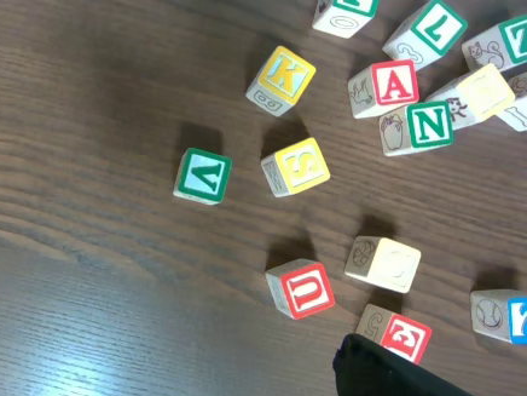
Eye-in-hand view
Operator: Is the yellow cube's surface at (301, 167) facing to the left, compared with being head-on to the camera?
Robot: no
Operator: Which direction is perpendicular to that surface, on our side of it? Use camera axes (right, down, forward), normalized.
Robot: (0.30, -0.05, -0.95)
